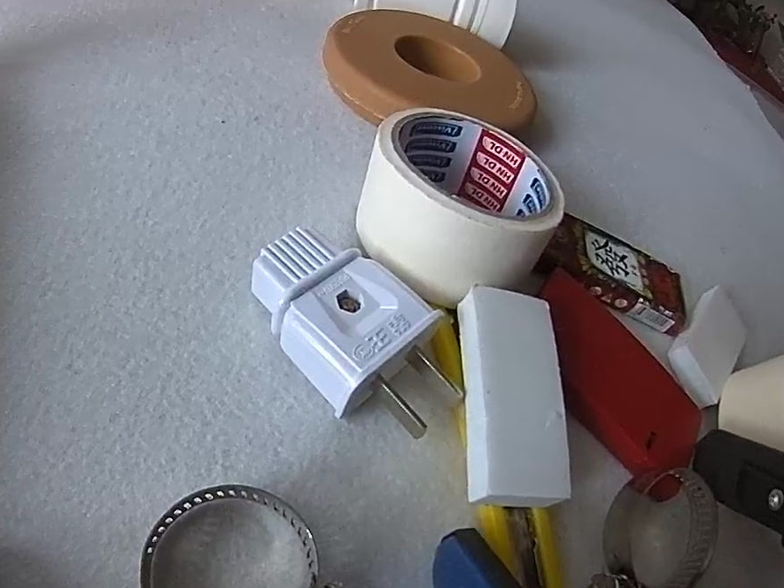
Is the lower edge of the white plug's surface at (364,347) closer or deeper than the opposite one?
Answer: closer
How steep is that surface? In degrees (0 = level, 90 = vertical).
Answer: 9 degrees
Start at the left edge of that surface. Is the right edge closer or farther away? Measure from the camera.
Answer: farther away
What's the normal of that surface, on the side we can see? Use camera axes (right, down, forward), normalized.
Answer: x=0.20, y=-0.64, z=-0.74
